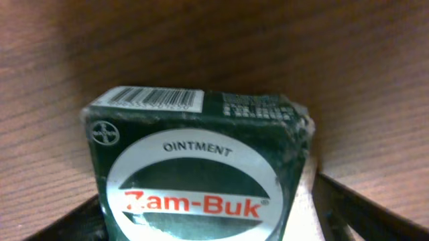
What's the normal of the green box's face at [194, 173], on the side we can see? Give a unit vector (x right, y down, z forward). [-0.02, 0.34, -0.94]
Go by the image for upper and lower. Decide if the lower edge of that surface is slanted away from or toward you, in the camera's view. Away from me.
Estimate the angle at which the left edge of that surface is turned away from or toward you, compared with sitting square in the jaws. 1 deg away from me.
